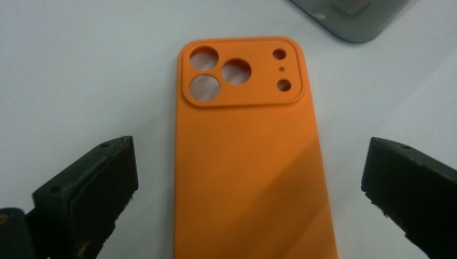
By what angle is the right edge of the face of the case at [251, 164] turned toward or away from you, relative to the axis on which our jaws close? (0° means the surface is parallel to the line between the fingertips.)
0 degrees

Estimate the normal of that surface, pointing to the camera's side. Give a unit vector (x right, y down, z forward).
x=0.00, y=-0.27, z=-0.96

